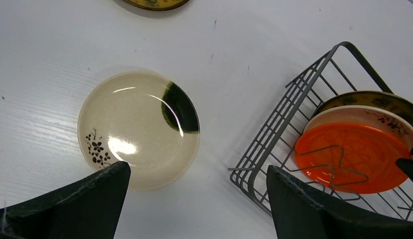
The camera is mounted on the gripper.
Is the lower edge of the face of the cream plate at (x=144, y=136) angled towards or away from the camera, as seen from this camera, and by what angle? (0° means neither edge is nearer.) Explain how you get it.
Normal (right, down, forward): (0.36, -0.14, -0.92)
Result: 4° towards.
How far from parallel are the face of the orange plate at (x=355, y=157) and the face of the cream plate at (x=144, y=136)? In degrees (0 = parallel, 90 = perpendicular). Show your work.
Normal (right, down, forward): (-0.48, 0.57, -0.67)
Other normal: (0.36, -0.14, -0.92)
Result: 69°.
